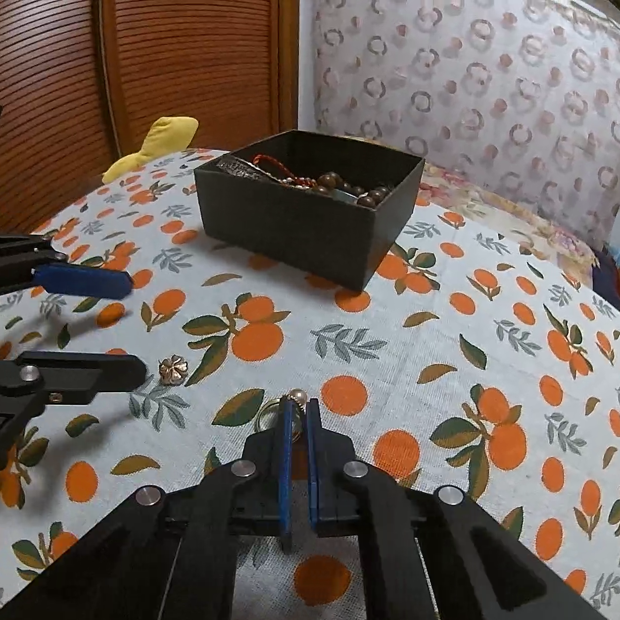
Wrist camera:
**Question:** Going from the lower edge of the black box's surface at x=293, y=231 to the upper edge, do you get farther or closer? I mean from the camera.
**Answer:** Closer

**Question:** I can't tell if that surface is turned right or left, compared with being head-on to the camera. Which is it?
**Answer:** Left

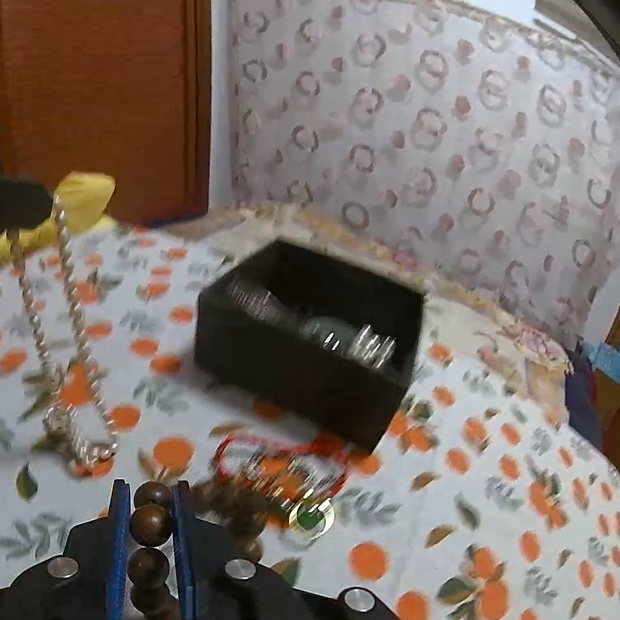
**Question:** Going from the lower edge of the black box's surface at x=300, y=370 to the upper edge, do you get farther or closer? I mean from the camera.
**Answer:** Closer

